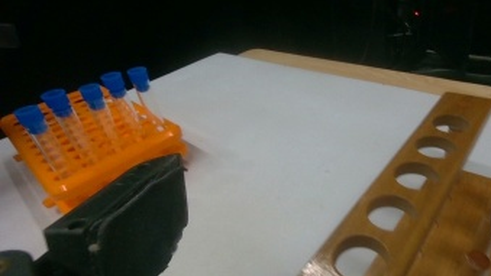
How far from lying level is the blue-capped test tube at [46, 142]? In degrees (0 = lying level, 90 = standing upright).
75 deg
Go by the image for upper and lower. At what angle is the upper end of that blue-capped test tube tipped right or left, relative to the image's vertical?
left by 32 deg
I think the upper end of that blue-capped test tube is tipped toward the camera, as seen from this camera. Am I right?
yes
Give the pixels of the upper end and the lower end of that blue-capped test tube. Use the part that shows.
[24, 106] and [67, 176]
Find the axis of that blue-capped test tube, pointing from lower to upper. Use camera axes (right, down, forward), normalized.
(-0.03, -0.76, -0.65)
